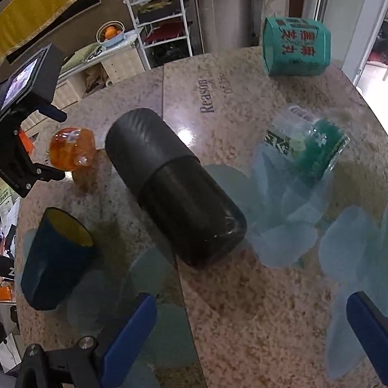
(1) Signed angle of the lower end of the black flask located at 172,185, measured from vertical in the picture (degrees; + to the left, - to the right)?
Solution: -37
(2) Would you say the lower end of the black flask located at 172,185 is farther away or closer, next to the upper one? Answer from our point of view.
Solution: closer
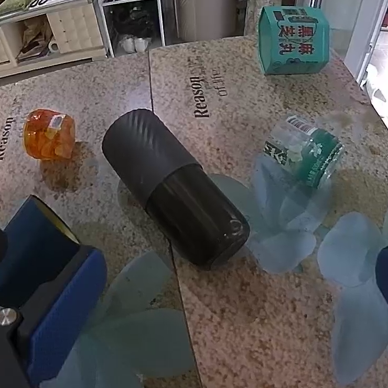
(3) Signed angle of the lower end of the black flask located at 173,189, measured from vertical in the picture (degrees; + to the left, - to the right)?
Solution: -39
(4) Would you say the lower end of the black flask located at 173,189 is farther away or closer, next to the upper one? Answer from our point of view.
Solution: closer
